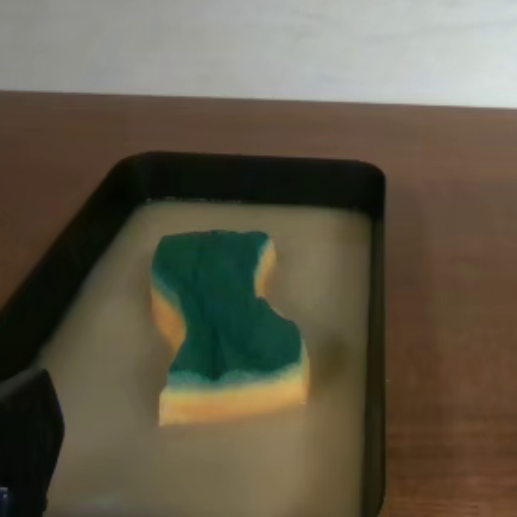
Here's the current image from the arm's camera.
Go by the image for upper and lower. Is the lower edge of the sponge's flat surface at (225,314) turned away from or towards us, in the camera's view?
Towards
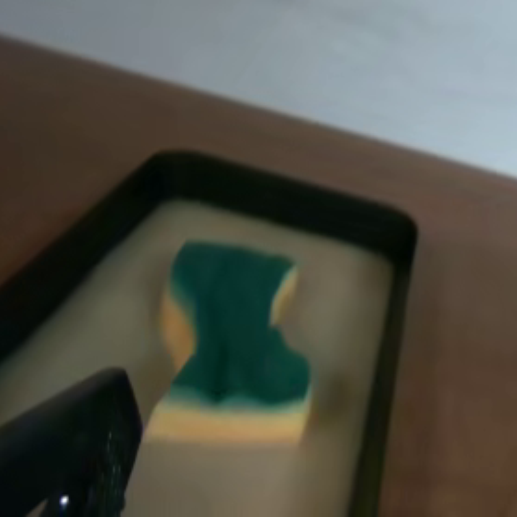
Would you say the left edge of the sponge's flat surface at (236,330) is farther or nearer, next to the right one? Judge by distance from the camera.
Nearer
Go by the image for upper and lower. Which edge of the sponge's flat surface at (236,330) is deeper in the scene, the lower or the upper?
Upper
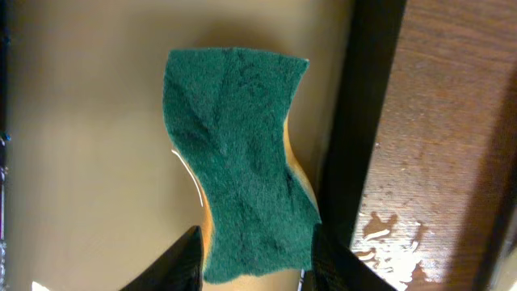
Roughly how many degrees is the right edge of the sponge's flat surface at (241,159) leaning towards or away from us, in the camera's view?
Away by 4 degrees
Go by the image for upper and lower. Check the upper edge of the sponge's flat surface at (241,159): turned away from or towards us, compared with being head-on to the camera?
Towards
